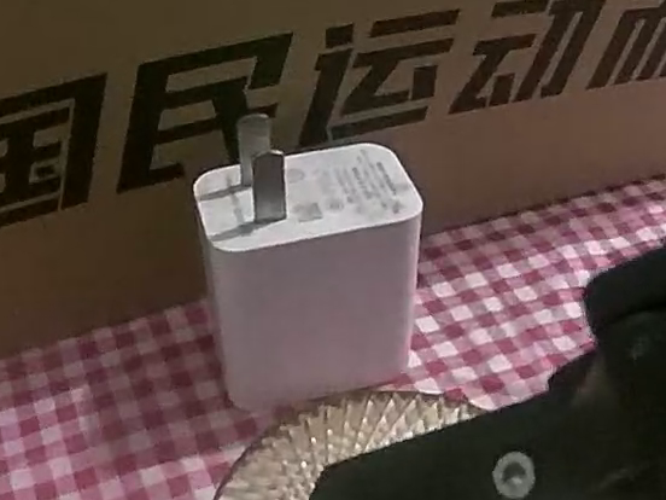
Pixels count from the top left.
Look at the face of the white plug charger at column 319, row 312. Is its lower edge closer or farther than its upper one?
farther

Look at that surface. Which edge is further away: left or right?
right

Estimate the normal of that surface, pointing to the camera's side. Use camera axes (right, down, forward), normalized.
(0.28, 0.61, -0.74)

